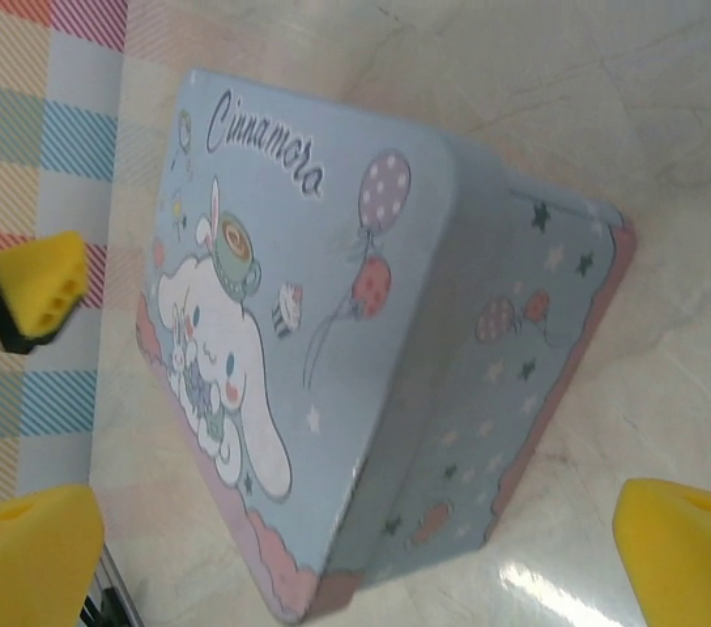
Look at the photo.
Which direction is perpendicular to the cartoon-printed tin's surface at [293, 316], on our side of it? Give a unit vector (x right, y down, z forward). x=-0.78, y=-0.03, z=-0.62
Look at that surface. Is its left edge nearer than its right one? no
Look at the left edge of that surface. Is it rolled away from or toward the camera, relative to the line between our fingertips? away
